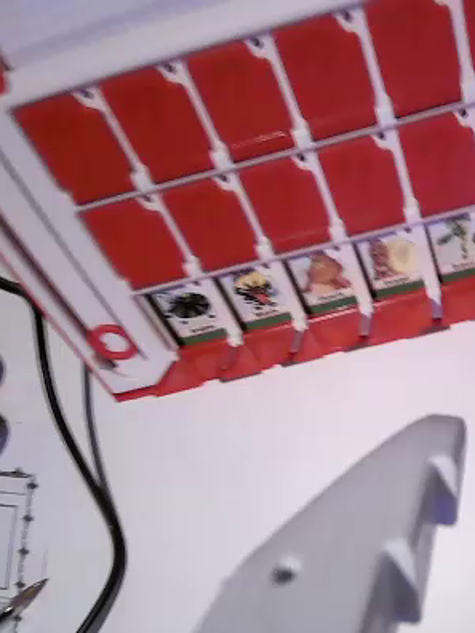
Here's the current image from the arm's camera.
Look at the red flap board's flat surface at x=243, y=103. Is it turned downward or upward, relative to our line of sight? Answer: Down.
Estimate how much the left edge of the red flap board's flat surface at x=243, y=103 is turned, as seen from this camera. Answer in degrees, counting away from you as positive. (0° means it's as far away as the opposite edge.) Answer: 12
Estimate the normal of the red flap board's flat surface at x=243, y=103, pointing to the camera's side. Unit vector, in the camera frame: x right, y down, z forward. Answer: [-0.21, 0.54, -0.81]
